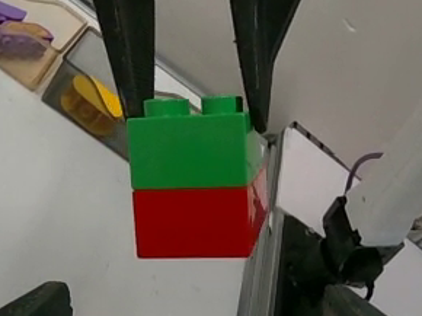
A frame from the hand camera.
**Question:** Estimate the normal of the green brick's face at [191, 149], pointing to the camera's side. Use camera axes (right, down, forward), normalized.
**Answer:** [-0.16, 0.05, -0.99]

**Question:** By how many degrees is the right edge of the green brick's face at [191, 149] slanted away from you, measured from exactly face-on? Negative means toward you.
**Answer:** -11

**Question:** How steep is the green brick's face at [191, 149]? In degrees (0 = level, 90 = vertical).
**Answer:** 64 deg

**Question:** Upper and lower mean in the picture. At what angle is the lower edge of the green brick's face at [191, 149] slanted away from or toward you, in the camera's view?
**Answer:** Away by 2 deg

